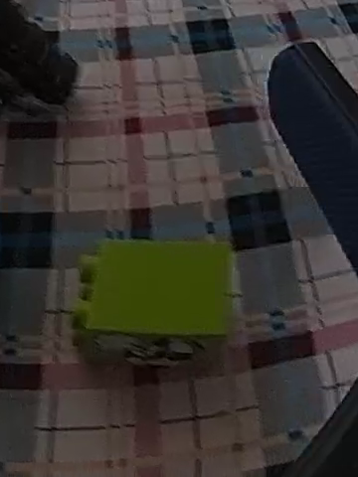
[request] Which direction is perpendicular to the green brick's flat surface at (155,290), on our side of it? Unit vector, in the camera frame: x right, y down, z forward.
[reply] [0.07, -0.51, -0.86]
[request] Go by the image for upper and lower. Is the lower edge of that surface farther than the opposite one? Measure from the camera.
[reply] no
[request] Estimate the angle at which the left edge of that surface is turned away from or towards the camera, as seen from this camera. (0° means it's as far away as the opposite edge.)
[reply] towards by 3 degrees
